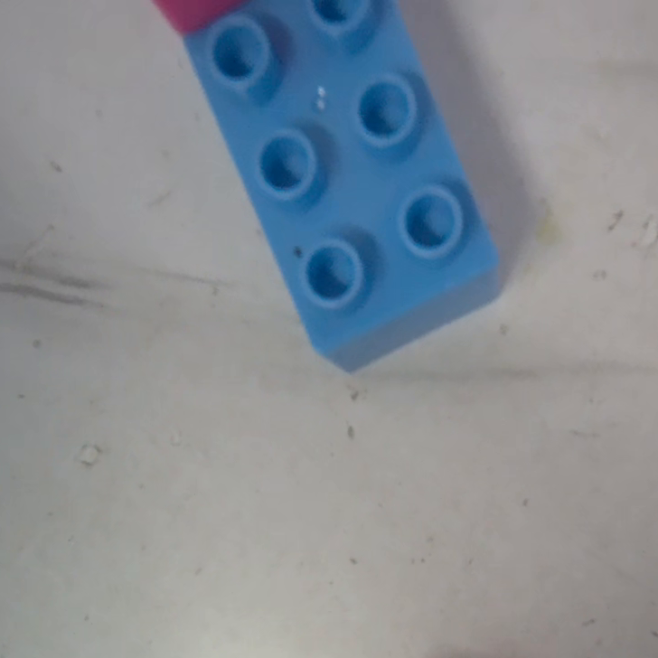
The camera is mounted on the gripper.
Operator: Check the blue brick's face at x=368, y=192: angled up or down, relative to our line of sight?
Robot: Up.
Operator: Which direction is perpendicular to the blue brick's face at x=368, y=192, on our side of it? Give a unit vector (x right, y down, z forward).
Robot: (-0.24, -0.19, -0.95)
